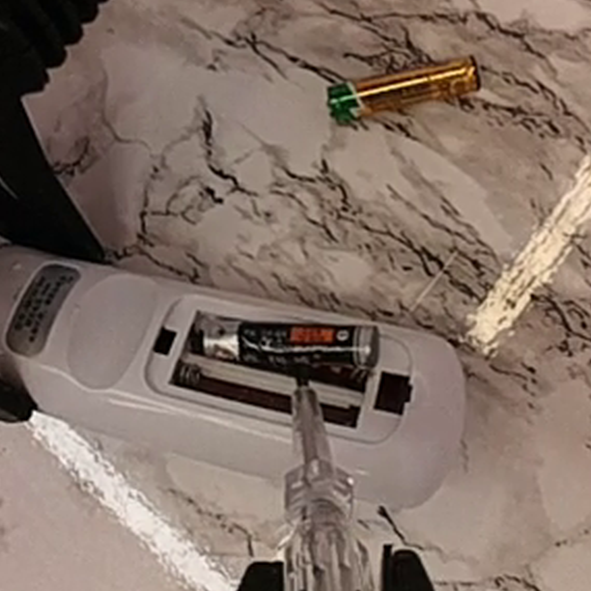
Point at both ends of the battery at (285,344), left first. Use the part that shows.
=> (191,338) and (378,349)
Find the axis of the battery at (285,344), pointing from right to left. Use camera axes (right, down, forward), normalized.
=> [-0.97, -0.04, 0.22]
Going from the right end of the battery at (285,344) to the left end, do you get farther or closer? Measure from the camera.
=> farther
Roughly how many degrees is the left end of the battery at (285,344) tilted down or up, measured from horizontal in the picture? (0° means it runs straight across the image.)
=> up by 3 degrees
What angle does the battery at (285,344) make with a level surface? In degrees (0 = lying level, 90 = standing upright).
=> 0 degrees
